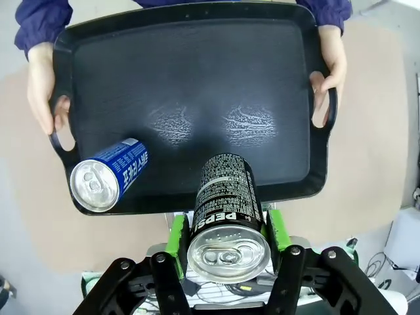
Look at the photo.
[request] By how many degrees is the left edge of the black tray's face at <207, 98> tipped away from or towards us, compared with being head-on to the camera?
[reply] Towards by 1°
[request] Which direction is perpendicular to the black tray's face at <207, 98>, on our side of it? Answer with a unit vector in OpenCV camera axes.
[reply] x=0.03, y=0.21, z=-0.98
